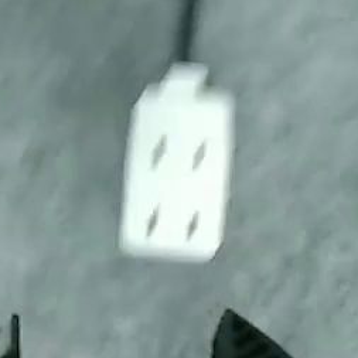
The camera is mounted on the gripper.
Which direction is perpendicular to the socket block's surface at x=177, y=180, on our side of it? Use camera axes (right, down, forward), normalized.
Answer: (0.07, 0.03, -1.00)
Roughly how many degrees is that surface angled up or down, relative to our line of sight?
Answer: Down by 2°
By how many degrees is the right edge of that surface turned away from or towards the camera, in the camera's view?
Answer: Away by 4°
